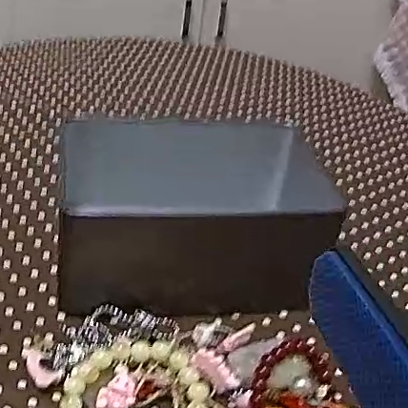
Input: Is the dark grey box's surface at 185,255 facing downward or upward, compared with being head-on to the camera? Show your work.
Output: Normal (right, down, forward): (0.20, 0.58, -0.79)
Result: Down
